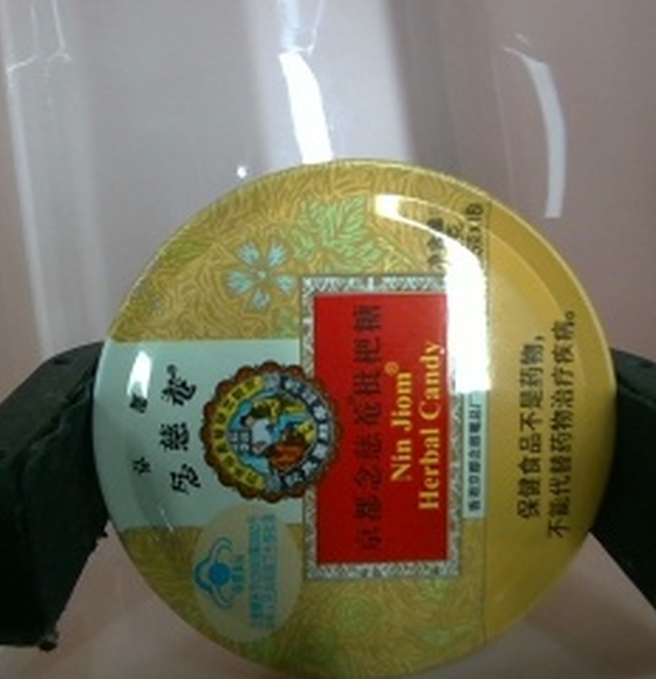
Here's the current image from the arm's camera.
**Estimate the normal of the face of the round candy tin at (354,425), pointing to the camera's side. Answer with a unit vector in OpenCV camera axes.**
[0.08, 0.07, -0.99]

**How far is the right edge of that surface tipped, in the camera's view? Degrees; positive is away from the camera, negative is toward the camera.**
7

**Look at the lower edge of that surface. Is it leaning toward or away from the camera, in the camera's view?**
away

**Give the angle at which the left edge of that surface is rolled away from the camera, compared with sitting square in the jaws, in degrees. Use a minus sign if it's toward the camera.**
-1

